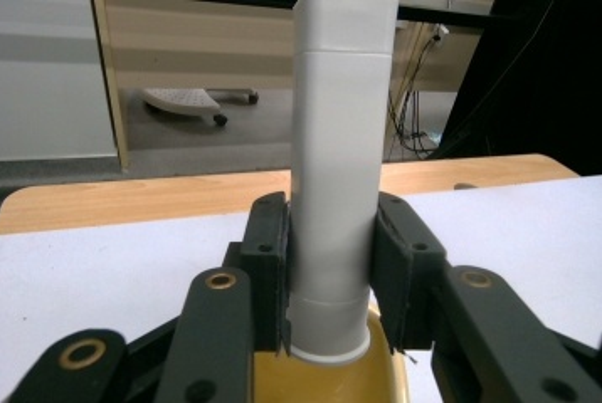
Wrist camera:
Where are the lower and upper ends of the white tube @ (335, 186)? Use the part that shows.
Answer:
(323, 364) and (347, 0)
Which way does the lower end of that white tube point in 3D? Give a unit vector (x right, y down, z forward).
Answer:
[-0.04, 0.96, 0.28]
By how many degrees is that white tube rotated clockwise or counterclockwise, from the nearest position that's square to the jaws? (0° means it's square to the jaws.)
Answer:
Clockwise by 2 degrees
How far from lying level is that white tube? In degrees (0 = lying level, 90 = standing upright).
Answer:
67 degrees
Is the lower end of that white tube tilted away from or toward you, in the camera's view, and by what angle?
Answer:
Away from me by 17 degrees
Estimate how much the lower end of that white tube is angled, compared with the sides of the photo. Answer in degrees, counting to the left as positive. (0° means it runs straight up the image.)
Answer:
4
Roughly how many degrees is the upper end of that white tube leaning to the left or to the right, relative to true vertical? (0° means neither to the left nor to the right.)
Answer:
To the left by 12 degrees
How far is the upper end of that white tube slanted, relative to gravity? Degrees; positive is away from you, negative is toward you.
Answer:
20
